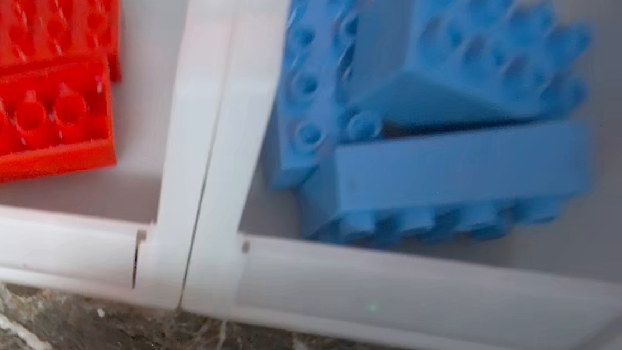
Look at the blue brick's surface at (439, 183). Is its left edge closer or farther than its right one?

Closer

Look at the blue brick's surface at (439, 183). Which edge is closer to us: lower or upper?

The lower edge

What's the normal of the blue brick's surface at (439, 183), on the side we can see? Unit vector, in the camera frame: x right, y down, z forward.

x=0.35, y=-0.31, z=-0.88

